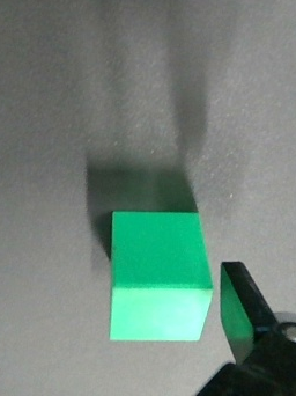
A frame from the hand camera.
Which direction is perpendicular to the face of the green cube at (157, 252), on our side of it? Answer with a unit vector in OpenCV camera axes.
(0.06, -0.70, -0.71)

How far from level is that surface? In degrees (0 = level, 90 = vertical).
89°

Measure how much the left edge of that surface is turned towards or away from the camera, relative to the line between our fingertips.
towards the camera by 2°

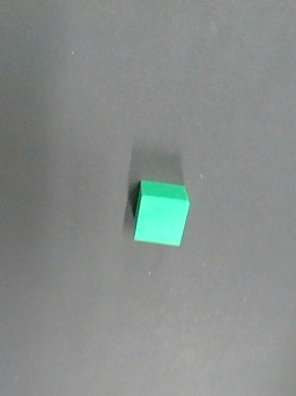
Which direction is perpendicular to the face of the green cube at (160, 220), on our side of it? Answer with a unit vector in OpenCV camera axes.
(-0.01, 0.25, -0.97)

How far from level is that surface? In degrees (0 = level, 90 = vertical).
8°

